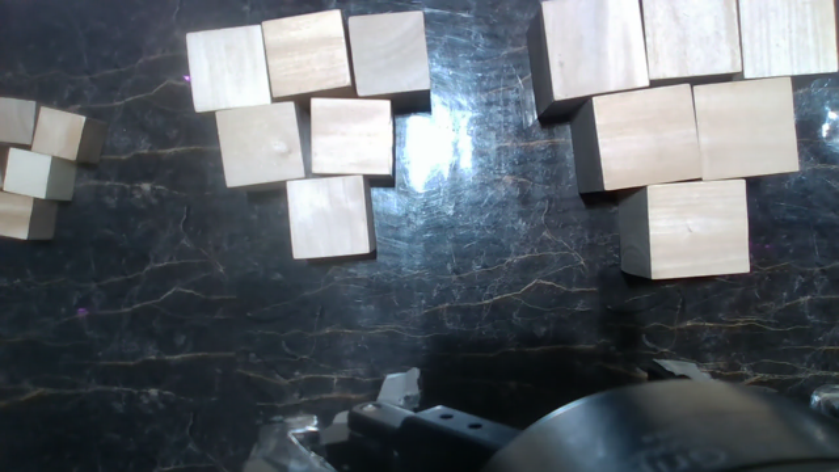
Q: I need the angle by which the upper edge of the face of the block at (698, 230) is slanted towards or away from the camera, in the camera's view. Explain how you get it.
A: Normal (right, down, forward): [-0.03, 0.03, -1.00]
Result: 1 degree towards
